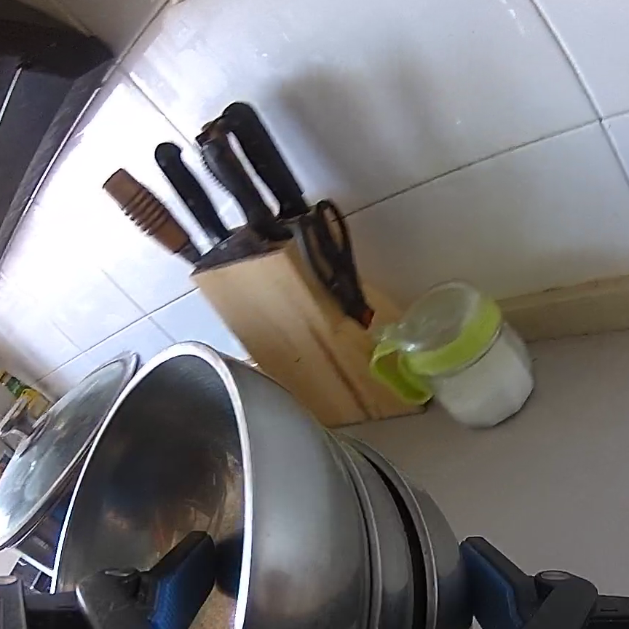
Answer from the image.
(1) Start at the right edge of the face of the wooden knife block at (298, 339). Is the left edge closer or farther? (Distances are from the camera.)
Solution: Farther
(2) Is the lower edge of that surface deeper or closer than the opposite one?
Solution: Deeper
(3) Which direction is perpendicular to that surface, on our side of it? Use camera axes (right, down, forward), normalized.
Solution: [-0.38, 0.67, -0.64]
